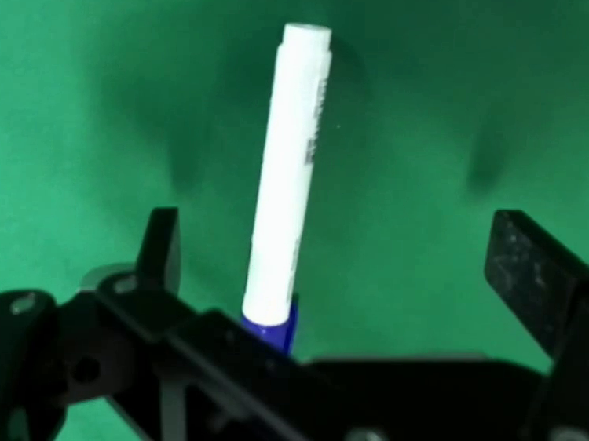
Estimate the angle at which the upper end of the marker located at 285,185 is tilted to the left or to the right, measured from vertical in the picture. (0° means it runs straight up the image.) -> 8° to the right
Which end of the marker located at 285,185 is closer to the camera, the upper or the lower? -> The upper end
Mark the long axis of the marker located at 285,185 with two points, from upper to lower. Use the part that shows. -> 308,24 and 263,349
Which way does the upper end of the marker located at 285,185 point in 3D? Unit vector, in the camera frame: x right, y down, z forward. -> [0.13, -0.88, -0.46]
